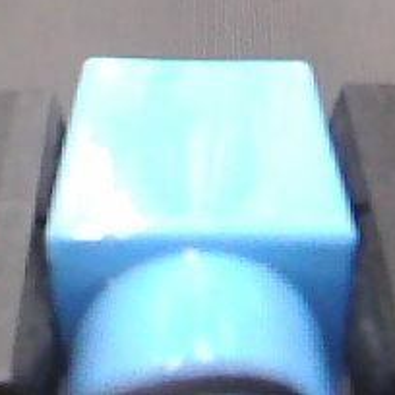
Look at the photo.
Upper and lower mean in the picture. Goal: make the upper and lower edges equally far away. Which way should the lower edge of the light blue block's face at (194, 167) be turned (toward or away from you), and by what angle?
Turn it away from me by 48 degrees.
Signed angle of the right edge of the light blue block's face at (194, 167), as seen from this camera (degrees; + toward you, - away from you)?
0
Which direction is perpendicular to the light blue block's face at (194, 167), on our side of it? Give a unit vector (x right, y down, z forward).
[0.00, -0.73, -0.69]
